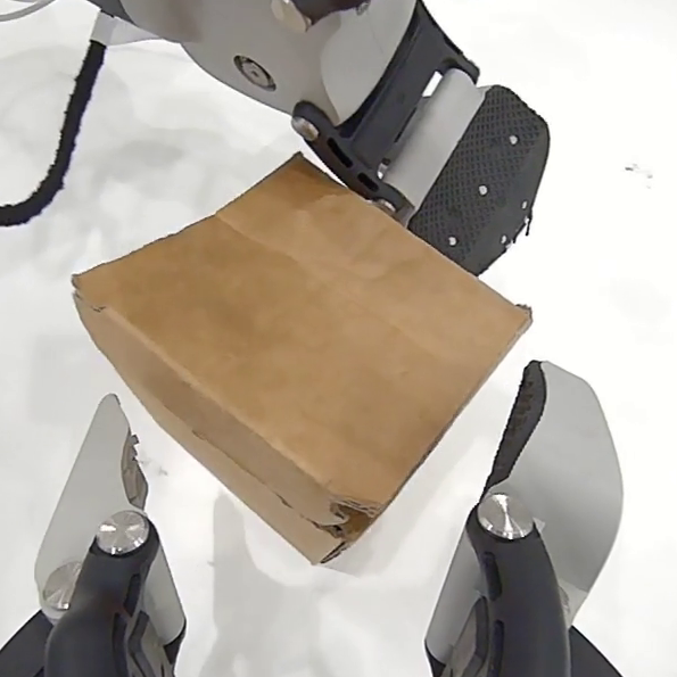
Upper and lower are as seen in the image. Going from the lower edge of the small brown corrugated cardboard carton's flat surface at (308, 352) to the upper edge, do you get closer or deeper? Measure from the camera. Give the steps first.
Normal (right, down, forward): [0.10, -0.62, -0.78]
Result: Deeper.
